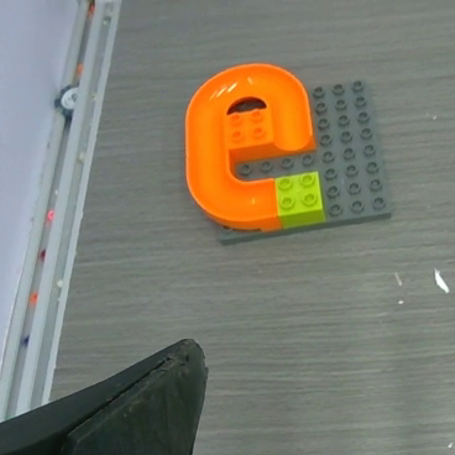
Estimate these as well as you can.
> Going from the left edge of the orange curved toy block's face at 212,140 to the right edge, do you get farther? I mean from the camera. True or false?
False.
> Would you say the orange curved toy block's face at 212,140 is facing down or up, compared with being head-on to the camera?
Up.
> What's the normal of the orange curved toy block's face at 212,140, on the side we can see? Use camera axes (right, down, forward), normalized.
(-0.28, -0.47, -0.84)
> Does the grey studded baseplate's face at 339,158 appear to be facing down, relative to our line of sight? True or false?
False.
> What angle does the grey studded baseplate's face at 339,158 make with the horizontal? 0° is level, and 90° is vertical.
3 degrees.
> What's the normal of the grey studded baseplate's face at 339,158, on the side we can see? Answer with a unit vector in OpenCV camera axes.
(-0.26, -0.48, -0.83)
